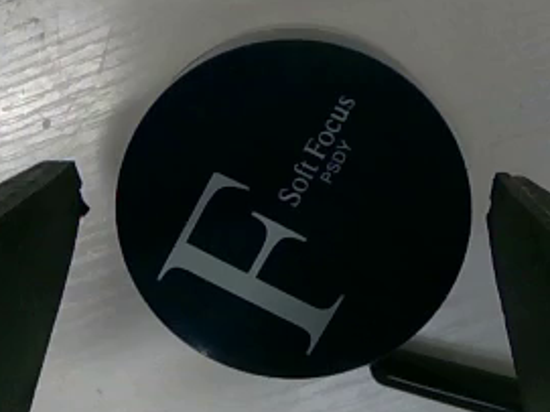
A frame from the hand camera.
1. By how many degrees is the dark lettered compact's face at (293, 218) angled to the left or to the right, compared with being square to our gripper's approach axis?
1° to the right
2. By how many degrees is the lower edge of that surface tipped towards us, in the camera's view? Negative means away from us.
-20
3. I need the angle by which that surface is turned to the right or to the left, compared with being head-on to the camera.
1° to the left
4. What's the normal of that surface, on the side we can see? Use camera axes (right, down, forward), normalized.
(-0.04, 0.32, -0.95)
